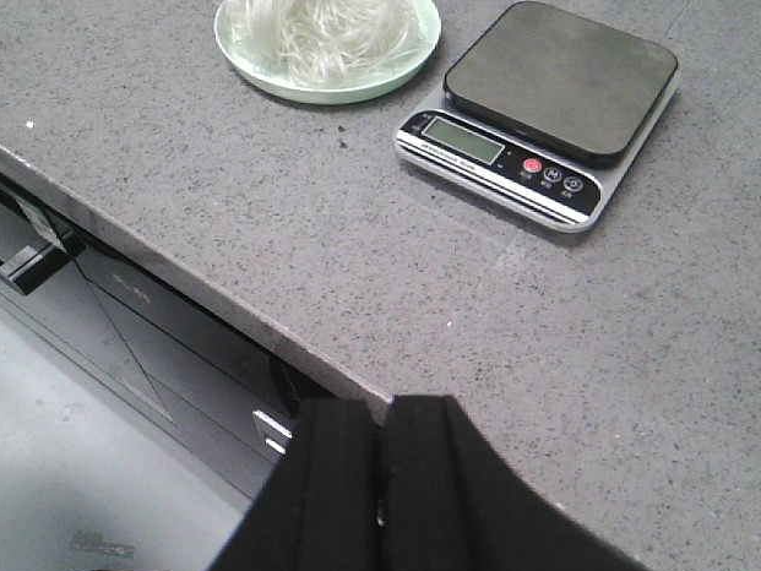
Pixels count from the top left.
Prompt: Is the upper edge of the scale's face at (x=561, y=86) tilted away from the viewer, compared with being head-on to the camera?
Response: yes

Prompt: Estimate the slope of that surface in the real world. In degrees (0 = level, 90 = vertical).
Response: 1 degree

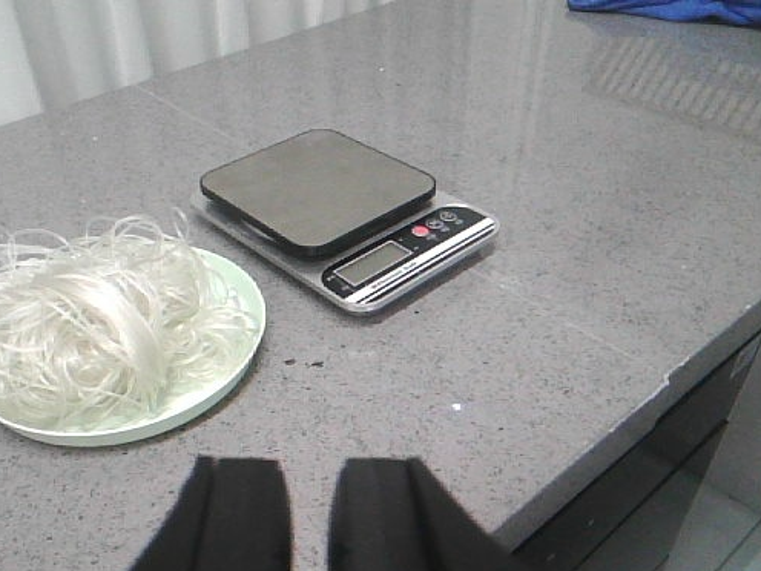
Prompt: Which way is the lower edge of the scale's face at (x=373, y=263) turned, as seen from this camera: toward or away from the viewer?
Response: toward

